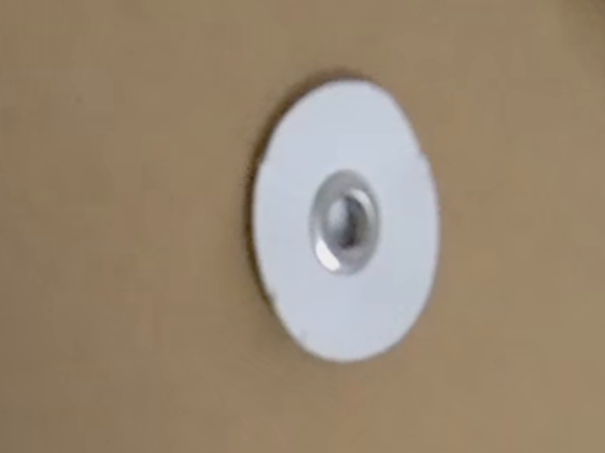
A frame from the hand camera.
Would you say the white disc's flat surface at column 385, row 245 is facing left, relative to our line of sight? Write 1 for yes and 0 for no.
0
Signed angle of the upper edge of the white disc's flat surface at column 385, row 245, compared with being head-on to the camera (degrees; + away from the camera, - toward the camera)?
-3
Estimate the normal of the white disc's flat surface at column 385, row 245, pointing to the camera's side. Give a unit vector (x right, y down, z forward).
x=0.77, y=0.01, z=-0.63
